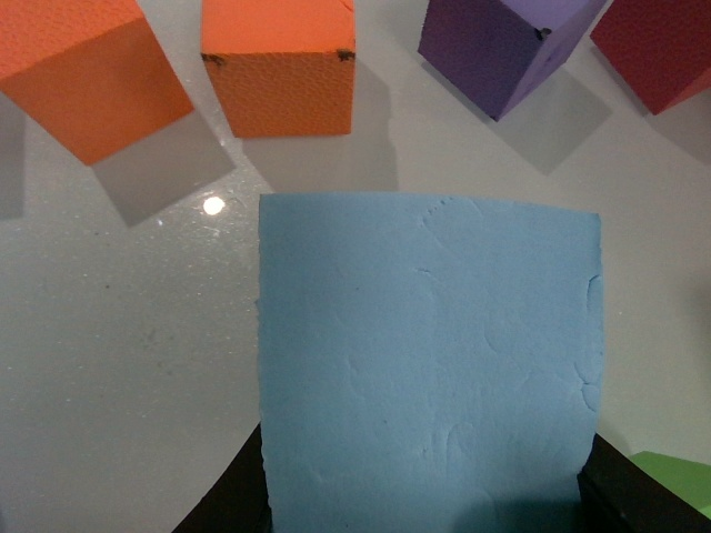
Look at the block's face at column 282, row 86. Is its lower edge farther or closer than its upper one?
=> farther
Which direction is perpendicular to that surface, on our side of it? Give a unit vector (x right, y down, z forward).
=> (0.07, 0.97, -0.24)
